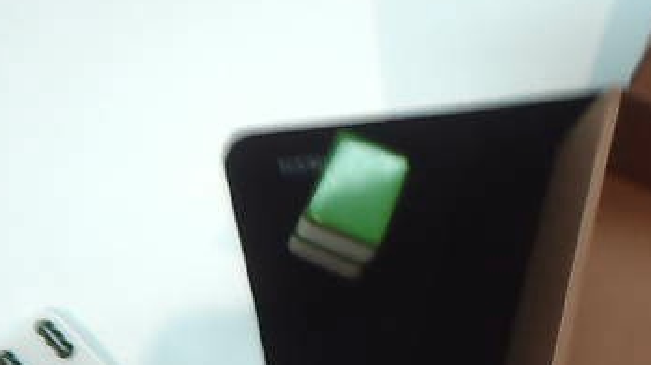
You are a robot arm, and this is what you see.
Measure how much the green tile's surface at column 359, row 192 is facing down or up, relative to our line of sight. 26° up
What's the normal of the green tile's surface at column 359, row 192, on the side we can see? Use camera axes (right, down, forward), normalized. [0.17, -0.43, -0.88]
